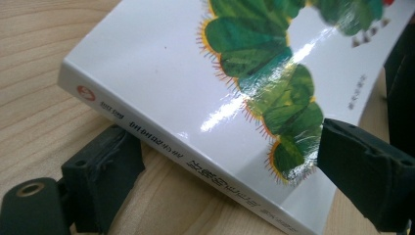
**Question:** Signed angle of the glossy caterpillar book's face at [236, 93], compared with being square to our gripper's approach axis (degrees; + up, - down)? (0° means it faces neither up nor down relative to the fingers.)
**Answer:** 28

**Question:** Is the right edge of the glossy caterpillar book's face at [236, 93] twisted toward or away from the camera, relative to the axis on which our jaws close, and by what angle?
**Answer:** 23° away

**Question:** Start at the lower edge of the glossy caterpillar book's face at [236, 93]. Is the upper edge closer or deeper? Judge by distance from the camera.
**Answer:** Deeper

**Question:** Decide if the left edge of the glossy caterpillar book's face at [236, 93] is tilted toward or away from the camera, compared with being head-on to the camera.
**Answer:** Toward

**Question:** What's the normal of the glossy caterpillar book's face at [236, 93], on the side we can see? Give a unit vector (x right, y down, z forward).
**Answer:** x=0.40, y=-0.17, z=-0.90

